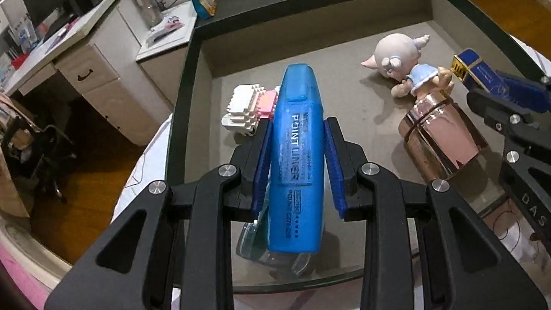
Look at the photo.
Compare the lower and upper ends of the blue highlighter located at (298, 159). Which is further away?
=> the upper end
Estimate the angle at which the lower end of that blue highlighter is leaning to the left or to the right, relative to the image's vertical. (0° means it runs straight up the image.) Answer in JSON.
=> {"direction": "none", "degrees": 0}
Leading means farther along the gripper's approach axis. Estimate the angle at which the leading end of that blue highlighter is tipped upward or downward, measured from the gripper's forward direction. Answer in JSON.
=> {"direction": "up", "degrees": 36}
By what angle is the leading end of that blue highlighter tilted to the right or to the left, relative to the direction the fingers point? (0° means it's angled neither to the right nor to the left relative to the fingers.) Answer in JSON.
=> {"direction": "none", "degrees": 0}
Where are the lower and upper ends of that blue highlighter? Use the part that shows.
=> (298, 252) and (297, 64)
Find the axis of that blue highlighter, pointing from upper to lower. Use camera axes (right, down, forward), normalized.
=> [-0.04, 0.96, -0.28]
